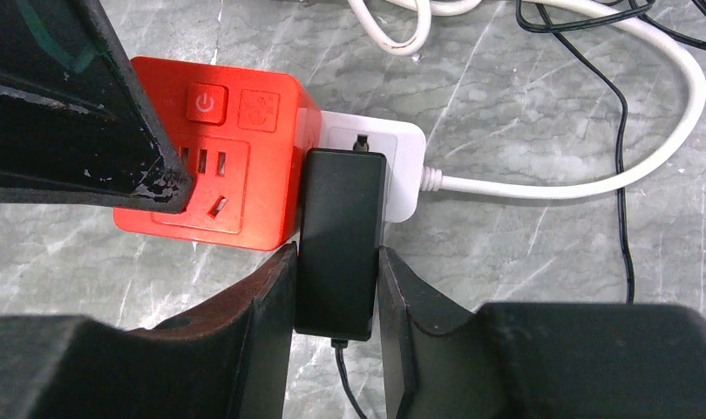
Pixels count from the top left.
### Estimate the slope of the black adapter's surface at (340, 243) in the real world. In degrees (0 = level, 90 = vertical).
3°

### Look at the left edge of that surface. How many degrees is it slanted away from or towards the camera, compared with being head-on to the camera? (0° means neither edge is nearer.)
6° away

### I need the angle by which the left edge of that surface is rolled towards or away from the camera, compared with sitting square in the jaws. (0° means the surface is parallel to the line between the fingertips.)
3° away

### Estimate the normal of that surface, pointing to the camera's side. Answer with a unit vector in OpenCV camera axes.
x=-0.06, y=0.04, z=-1.00

